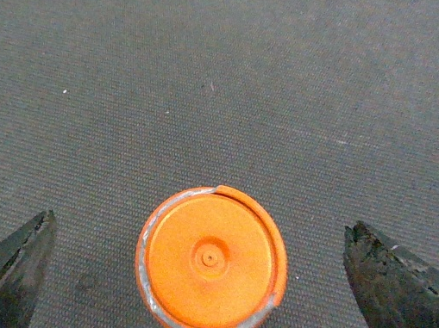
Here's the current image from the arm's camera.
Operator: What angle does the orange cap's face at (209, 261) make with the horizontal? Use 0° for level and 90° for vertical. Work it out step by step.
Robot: Normal (right, down, forward): [0.19, -0.29, -0.94]
Up: [0.18, -0.39, -0.90]
Result: 6°
